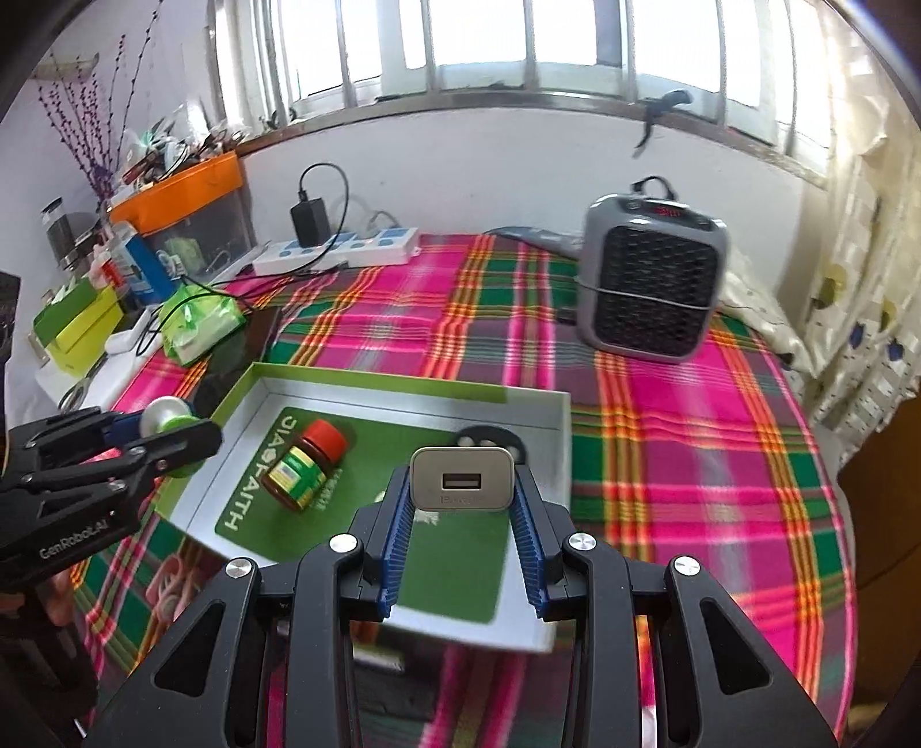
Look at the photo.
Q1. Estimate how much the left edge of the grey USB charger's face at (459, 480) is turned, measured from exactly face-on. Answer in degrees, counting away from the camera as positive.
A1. 1

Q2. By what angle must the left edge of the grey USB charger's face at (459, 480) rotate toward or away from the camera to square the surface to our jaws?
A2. turn it 2° toward the camera

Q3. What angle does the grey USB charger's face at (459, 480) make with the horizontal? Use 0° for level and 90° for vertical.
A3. 38°

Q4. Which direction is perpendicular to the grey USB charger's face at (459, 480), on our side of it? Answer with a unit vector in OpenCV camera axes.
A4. (-0.02, -0.16, -0.99)

